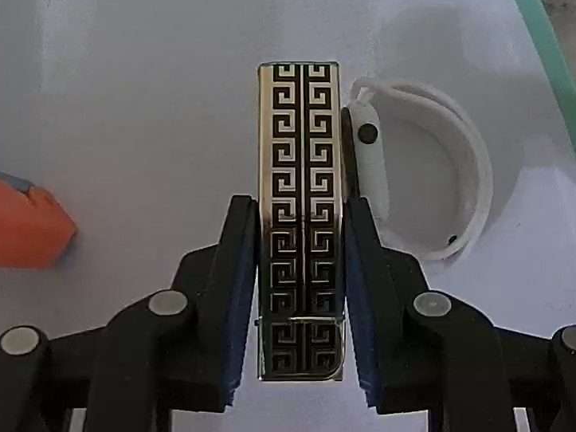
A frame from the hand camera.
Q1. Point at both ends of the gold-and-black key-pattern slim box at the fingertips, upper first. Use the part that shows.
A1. (299, 60) and (301, 382)

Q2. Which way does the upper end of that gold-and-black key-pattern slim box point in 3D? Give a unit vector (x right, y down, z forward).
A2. [0.00, -1.00, -0.01]

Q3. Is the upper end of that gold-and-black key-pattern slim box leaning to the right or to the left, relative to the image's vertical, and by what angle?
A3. 0 deg

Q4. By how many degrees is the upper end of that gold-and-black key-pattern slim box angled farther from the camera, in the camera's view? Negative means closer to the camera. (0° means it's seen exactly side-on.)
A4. -1

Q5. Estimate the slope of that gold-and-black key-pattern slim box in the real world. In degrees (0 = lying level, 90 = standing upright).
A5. 6 deg

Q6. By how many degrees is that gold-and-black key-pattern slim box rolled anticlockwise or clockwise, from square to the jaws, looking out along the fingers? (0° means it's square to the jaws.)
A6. 0 deg

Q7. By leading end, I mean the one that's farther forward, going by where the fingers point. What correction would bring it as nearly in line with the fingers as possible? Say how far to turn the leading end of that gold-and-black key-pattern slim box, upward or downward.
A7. turn it 60 deg down

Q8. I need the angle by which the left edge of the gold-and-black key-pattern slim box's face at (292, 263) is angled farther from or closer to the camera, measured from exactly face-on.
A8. 2 deg farther

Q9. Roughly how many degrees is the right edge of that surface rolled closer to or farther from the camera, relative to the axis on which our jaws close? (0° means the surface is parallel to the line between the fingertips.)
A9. 2 deg closer

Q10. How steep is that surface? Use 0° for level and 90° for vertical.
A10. 9 deg

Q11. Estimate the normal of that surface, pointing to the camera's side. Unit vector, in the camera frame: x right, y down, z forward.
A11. [-0.04, 0.01, -1.00]

